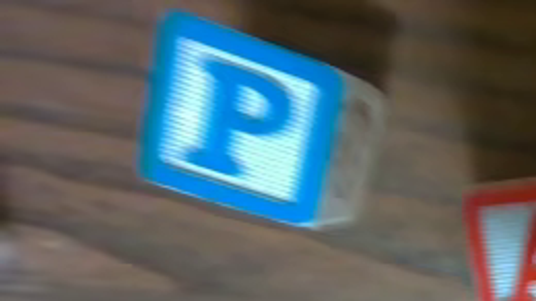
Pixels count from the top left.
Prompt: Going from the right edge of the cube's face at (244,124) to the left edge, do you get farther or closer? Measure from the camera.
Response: farther

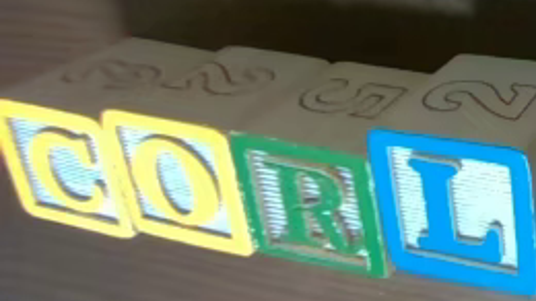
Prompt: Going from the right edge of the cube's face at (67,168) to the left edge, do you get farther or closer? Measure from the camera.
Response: farther

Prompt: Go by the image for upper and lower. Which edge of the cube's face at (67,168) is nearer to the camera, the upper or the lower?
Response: upper

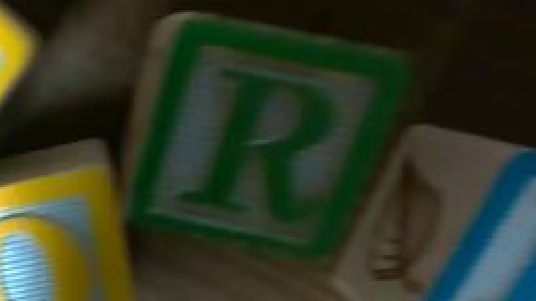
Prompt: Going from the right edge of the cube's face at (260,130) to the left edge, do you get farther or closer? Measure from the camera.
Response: closer

